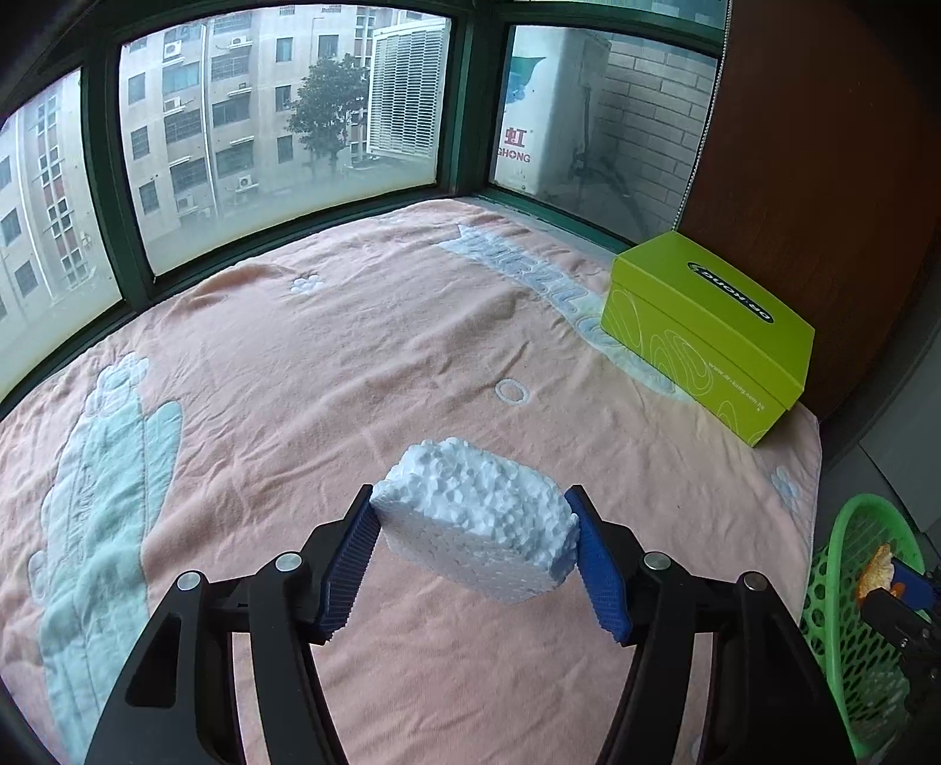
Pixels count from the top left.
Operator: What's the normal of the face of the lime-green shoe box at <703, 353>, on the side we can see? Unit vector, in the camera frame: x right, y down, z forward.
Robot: [-0.77, 0.48, -0.42]
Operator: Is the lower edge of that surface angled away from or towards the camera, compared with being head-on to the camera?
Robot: Away.
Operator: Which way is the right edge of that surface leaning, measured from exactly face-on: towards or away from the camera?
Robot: Towards.
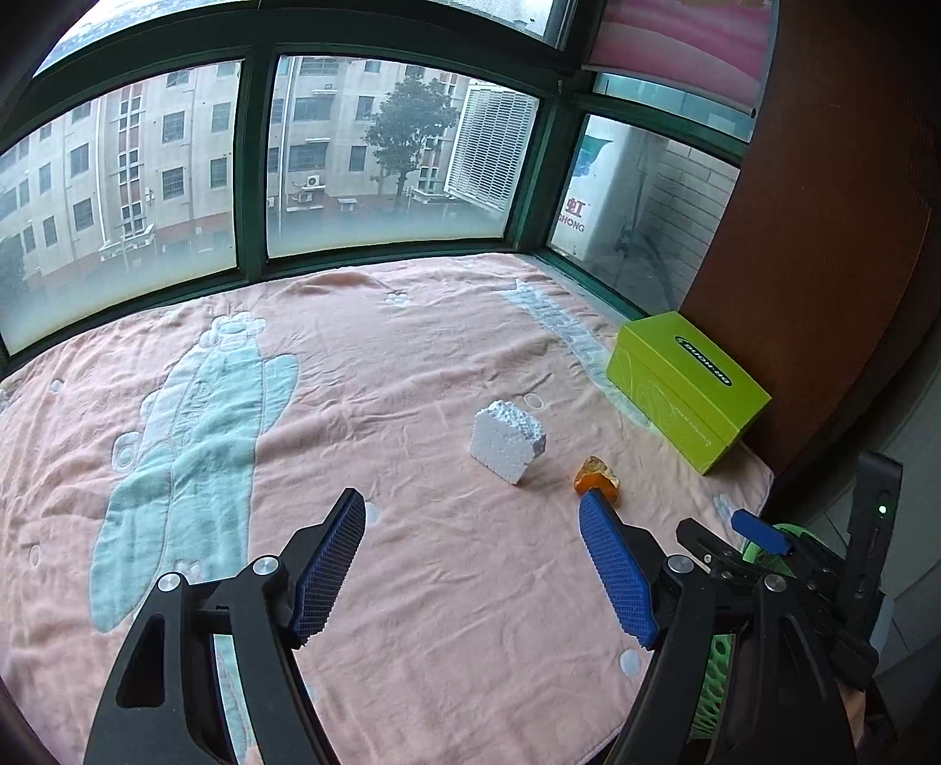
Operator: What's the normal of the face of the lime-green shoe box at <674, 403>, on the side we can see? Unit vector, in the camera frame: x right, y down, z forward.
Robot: [-0.88, 0.26, -0.40]
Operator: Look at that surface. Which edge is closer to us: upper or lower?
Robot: Upper.
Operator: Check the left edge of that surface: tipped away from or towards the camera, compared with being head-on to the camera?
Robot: Away.
